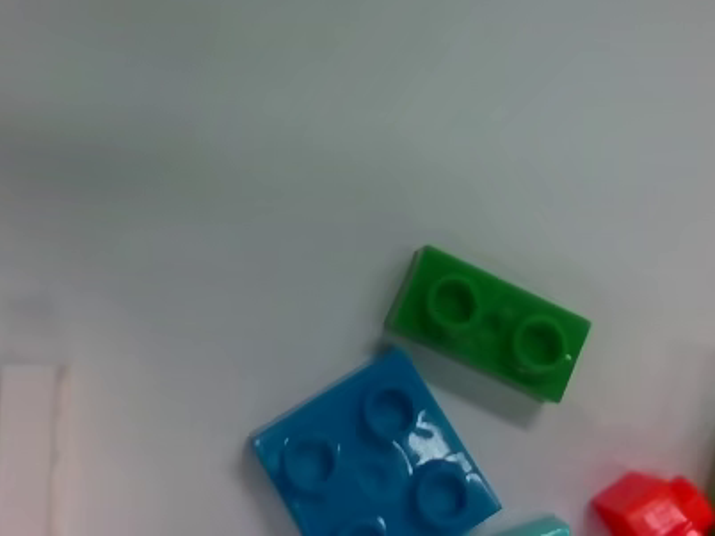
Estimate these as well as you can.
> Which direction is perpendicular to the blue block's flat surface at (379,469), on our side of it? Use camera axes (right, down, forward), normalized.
[0.07, -0.09, -0.99]
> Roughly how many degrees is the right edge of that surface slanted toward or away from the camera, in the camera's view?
away from the camera by 5 degrees
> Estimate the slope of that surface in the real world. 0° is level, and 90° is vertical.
3 degrees
